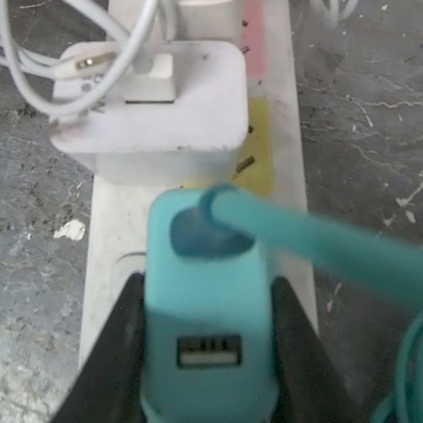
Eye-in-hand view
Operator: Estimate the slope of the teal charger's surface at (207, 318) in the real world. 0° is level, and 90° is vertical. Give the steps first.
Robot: Normal (right, down, forward): [-0.04, -0.01, -1.00]
Up: [-0.05, -0.05, -1.00]
Result: 2 degrees
